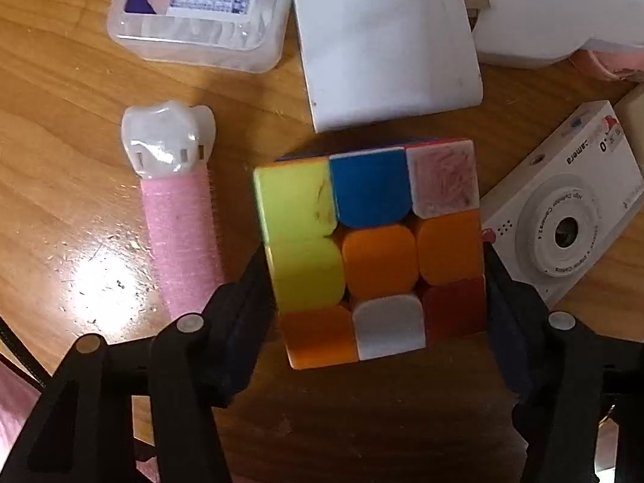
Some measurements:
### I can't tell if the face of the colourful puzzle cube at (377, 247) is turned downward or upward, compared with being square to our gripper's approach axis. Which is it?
upward

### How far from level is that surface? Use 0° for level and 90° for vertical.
4°

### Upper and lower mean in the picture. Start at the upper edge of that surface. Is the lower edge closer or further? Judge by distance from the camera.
further

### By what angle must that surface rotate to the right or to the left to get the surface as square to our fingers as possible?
turn it 6° to the left

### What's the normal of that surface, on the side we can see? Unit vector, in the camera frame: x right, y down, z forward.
(-0.02, 0.24, -0.97)

